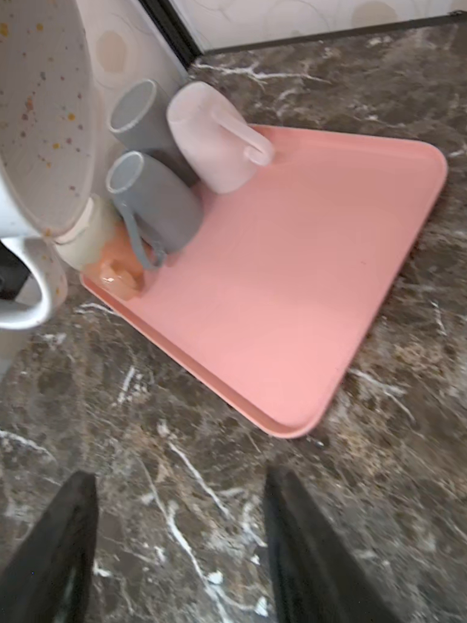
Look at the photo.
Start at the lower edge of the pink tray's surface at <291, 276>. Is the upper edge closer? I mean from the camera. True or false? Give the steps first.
Normal (right, down, forward): (-0.48, -0.38, -0.79)
Result: false
